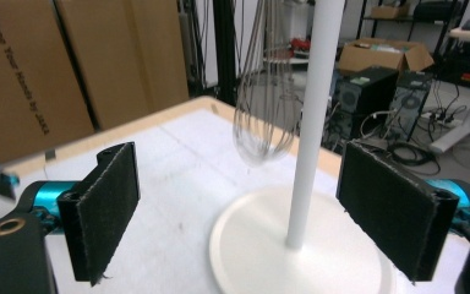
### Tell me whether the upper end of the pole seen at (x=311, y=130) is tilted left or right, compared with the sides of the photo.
Right

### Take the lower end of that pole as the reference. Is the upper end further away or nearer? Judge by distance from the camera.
Nearer

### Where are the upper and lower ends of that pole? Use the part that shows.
(x=331, y=0) and (x=292, y=249)

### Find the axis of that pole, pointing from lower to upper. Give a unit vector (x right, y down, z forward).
[-0.02, -0.84, -0.54]

